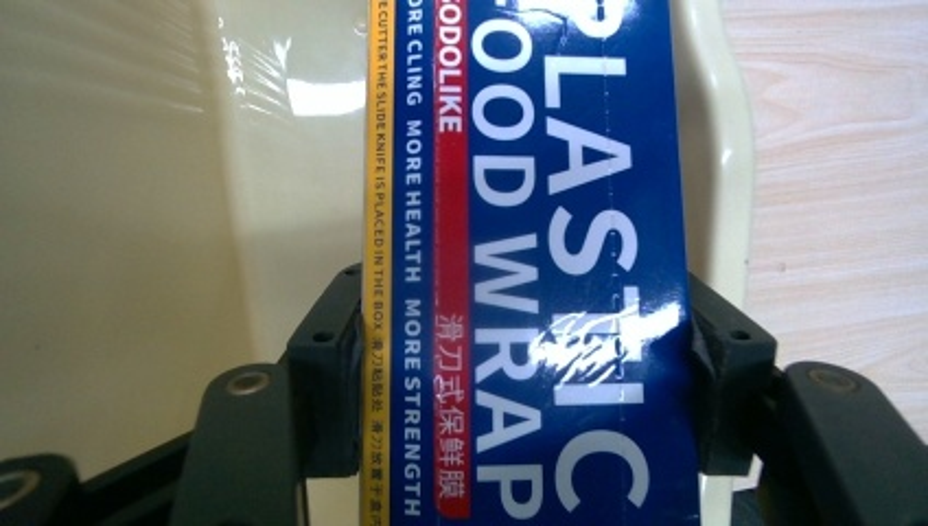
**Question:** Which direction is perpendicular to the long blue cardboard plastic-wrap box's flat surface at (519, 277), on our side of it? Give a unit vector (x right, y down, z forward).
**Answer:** x=0.03, y=-0.06, z=-1.00

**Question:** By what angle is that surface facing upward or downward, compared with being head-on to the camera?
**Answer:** up by 2°

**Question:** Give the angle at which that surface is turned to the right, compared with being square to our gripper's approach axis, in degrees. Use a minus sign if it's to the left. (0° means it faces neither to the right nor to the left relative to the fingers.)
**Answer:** 2

